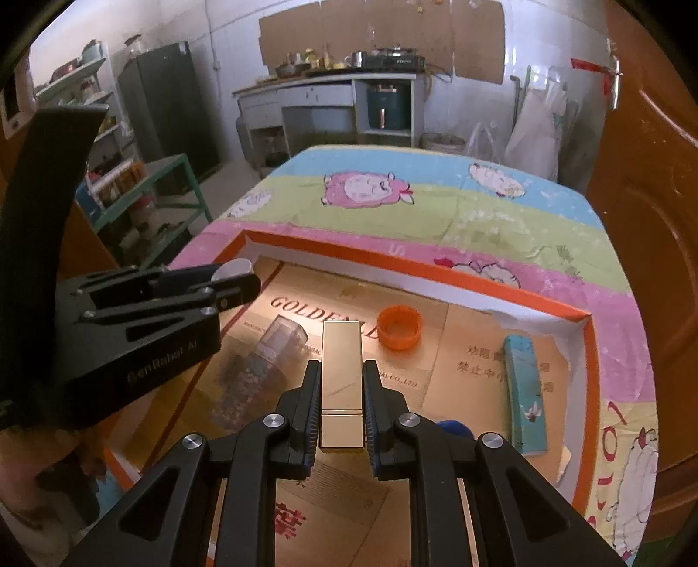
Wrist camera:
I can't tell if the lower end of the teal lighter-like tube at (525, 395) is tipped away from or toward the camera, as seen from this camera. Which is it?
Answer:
Toward
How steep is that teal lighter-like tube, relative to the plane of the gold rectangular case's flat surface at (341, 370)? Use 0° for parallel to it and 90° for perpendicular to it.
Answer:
3°
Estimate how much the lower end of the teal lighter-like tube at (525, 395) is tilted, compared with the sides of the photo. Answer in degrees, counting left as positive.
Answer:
-7
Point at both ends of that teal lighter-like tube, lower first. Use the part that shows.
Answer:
(530, 456) and (514, 333)
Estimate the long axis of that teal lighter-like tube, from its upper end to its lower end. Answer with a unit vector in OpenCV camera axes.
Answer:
x=-0.16, y=0.70, z=-0.70
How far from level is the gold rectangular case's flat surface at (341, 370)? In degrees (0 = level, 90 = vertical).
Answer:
5°
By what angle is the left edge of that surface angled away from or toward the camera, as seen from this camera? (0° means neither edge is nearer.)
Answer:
Away by 2°
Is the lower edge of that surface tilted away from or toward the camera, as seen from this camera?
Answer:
Toward
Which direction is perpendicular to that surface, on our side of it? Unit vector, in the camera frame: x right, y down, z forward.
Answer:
x=-0.01, y=-0.67, z=-0.74
